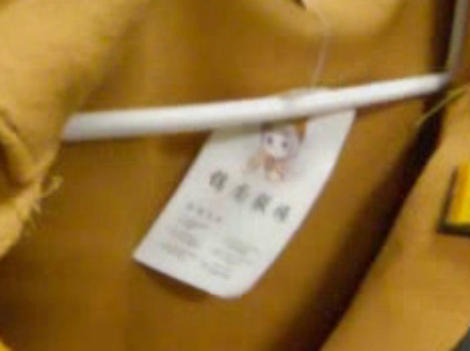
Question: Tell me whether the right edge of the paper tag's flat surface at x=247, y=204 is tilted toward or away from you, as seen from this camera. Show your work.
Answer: Normal (right, down, forward): (0.43, 0.22, -0.88)
Result: away

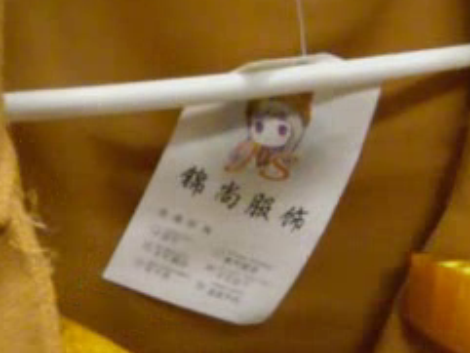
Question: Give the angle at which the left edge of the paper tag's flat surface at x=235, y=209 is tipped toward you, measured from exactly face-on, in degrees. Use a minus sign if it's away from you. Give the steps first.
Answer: Normal (right, down, forward): (0.11, 0.19, -0.97)
Result: 7

